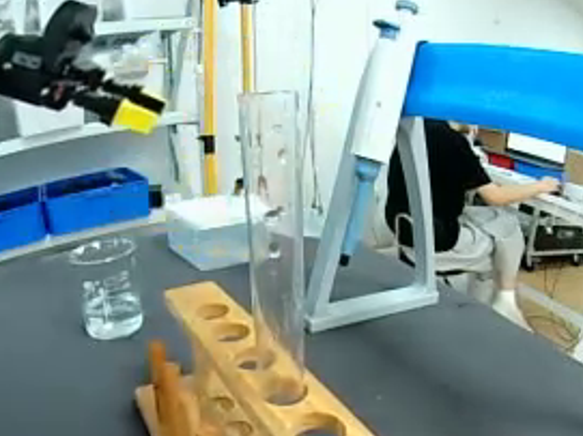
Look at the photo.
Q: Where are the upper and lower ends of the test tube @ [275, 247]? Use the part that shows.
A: [263, 93] and [284, 404]
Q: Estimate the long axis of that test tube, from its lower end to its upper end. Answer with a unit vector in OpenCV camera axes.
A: (-0.04, -0.96, -0.28)
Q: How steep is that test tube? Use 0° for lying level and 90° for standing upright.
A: 87°
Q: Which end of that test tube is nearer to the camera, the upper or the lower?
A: Upper
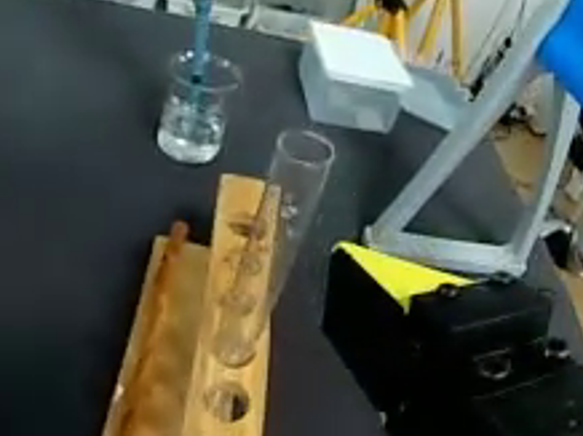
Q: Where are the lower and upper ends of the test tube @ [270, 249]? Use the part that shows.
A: [223, 364] and [311, 131]
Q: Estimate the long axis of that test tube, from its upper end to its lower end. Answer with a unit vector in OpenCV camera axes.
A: (-0.25, 0.71, 0.66)
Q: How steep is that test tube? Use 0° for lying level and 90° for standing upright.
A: 87°
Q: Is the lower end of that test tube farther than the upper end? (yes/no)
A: Yes
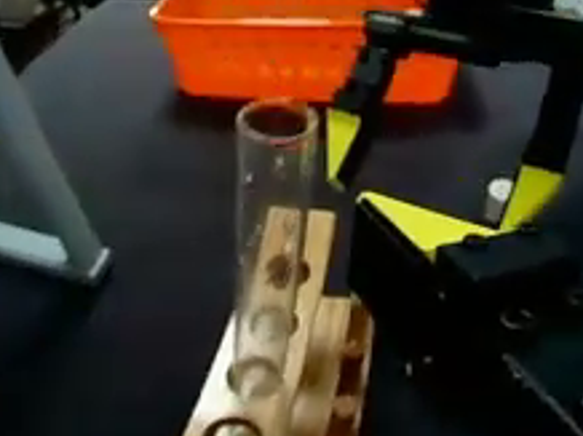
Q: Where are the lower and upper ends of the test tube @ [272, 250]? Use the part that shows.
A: [259, 397] and [278, 100]
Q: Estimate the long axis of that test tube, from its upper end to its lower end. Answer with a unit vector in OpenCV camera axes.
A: (-0.04, 0.71, 0.71)
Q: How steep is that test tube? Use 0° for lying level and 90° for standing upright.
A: 87°
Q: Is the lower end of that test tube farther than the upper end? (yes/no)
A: Yes
